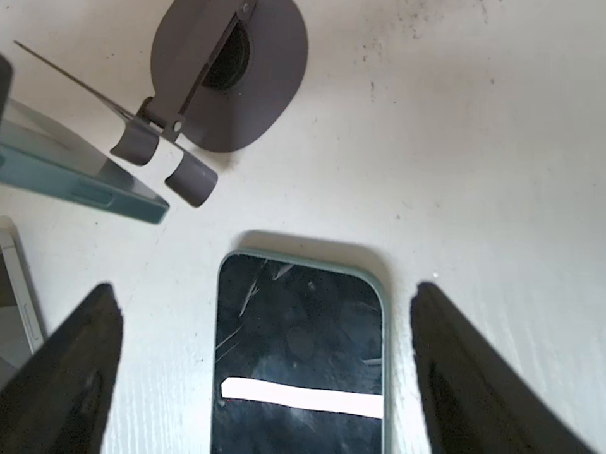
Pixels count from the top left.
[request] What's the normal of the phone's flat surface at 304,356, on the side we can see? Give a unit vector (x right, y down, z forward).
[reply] [-0.34, 0.20, -0.92]
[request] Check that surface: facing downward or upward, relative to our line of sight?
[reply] downward
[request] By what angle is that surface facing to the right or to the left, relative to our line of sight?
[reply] 22 degrees to the left
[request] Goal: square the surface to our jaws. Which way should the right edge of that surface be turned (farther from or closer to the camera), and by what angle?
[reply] turn it 25 degrees farther from the camera
